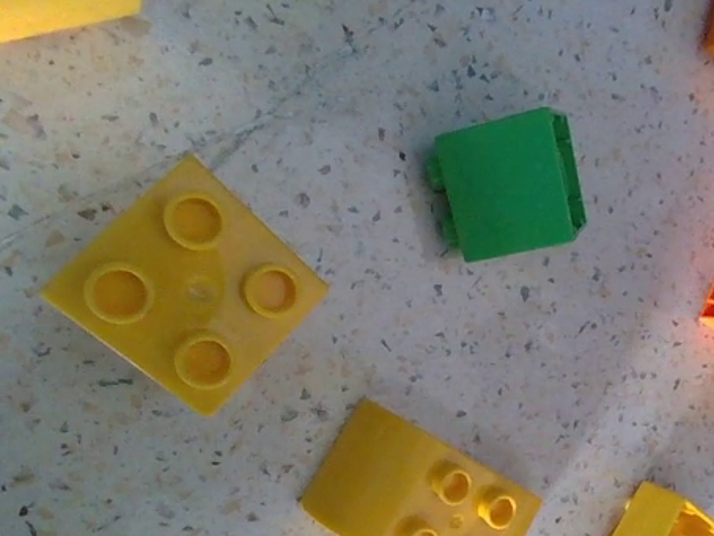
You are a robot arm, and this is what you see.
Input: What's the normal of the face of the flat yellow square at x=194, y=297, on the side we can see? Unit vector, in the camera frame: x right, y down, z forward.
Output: (0.35, 0.01, -0.94)
